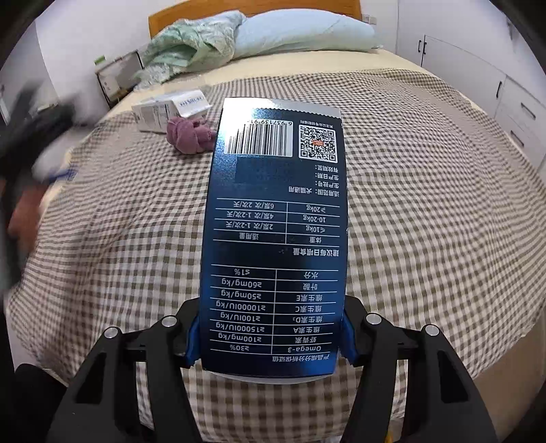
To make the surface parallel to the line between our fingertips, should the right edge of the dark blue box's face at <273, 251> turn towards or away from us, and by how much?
Turn it towards us by 3°
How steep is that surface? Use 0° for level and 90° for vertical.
29°
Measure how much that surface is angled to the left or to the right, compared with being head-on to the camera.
To the right by 4°
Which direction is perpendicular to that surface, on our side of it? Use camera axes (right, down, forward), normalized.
x=0.06, y=-0.16, z=-0.99
